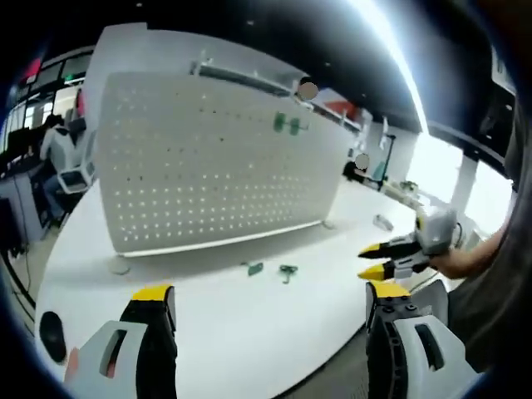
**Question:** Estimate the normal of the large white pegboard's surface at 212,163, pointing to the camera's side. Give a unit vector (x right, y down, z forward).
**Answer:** x=0.55, y=0.42, z=-0.72

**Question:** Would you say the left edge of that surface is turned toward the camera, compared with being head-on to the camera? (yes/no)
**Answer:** yes

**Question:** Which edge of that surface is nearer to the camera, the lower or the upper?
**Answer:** upper

